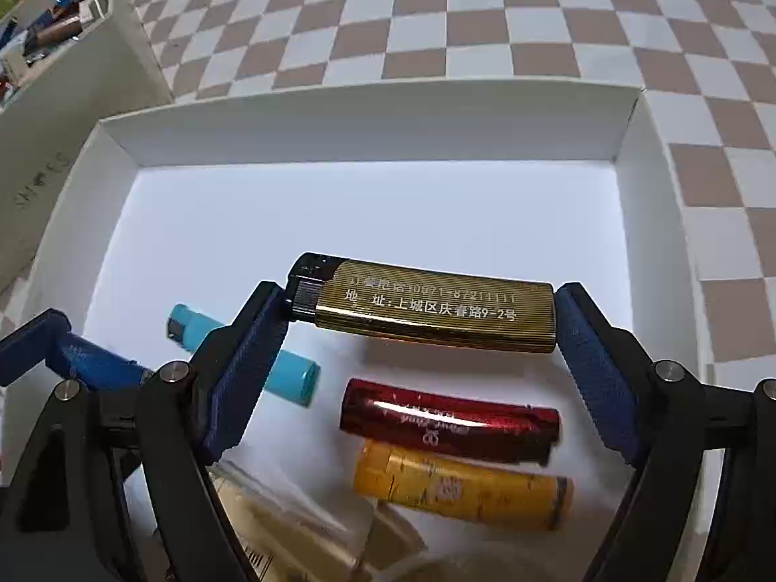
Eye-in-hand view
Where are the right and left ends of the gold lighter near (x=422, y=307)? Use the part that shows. (x=559, y=322) and (x=286, y=282)
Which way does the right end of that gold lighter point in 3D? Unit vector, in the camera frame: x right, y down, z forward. x=0.98, y=0.16, z=-0.11
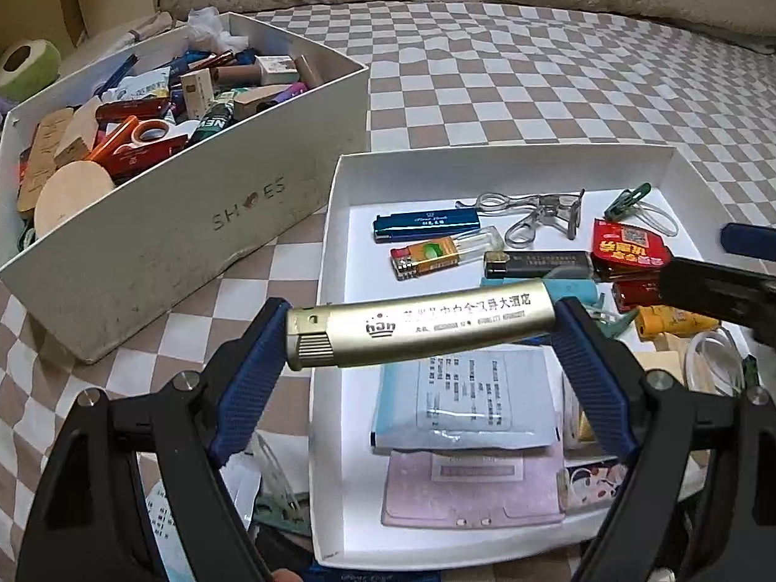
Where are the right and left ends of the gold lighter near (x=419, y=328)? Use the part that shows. (x=553, y=303) and (x=284, y=342)
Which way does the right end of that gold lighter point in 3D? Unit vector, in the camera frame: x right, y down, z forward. x=0.99, y=-0.13, z=0.01
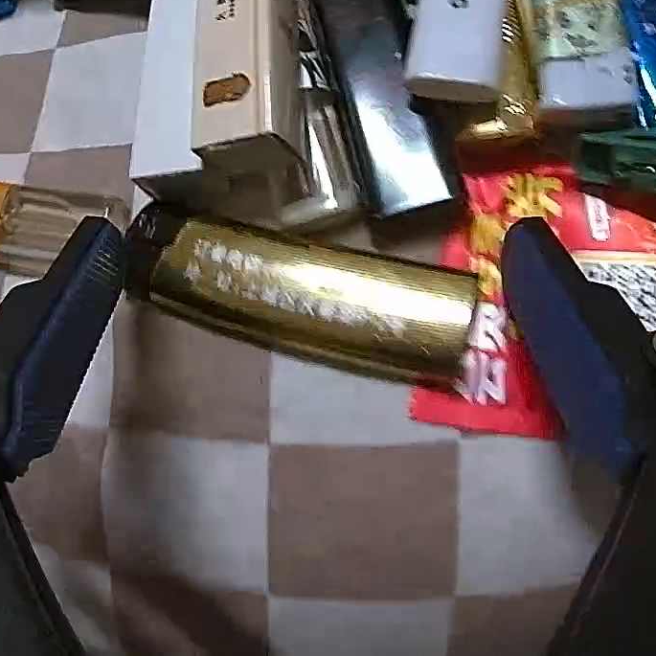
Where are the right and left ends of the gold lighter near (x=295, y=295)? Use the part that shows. (x=468, y=340) and (x=126, y=238)
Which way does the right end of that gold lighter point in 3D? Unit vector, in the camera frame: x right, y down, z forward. x=0.93, y=0.28, z=-0.25
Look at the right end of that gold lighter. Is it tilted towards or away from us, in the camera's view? Towards
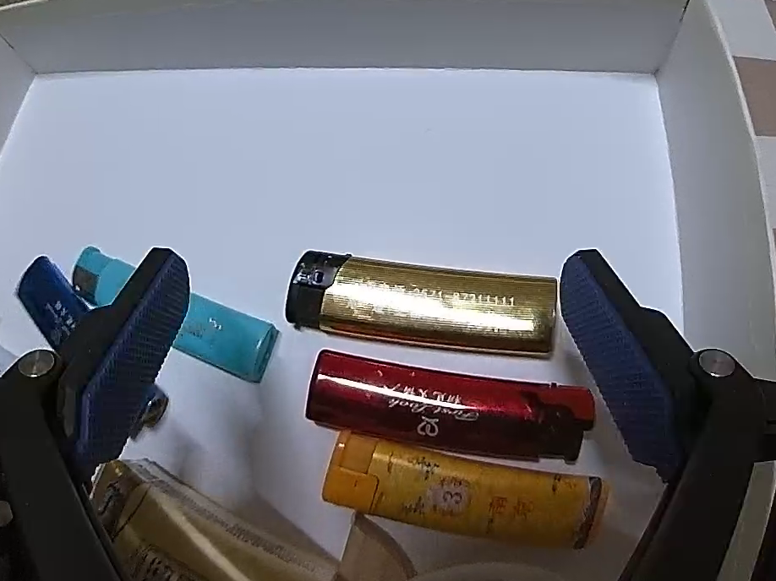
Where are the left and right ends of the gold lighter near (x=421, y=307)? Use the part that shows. (x=288, y=287) and (x=554, y=319)
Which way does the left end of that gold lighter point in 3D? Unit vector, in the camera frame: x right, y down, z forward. x=-0.98, y=-0.14, z=0.15
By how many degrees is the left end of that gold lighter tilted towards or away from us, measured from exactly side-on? Away by 5°
